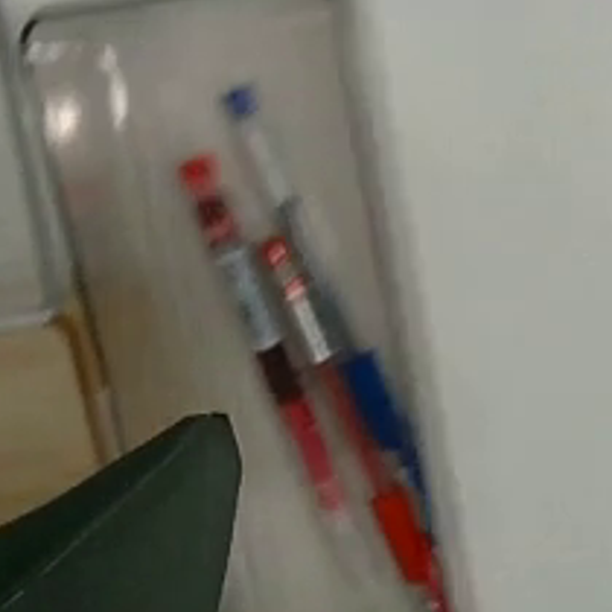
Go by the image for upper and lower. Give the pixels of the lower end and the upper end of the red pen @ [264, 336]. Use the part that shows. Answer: [337, 512] and [190, 157]
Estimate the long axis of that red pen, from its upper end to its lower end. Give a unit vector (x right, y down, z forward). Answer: (0.37, 0.92, 0.15)
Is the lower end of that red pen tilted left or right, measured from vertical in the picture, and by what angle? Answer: right by 22 degrees
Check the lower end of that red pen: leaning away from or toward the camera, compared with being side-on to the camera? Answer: away from the camera
